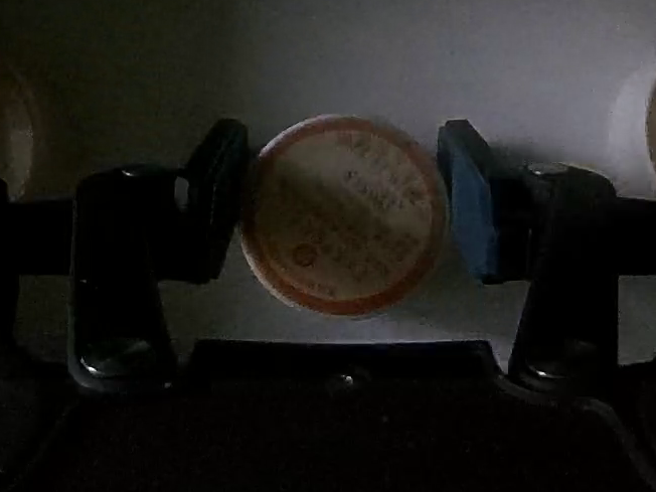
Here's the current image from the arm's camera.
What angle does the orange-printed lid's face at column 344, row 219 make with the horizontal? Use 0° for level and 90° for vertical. 3°.
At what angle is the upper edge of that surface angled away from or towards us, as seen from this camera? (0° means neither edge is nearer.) 3° towards.
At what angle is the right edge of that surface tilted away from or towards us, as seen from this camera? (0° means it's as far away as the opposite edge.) 4° towards.
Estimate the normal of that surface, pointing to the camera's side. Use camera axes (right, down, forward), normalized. (-0.09, 0.09, -0.99)
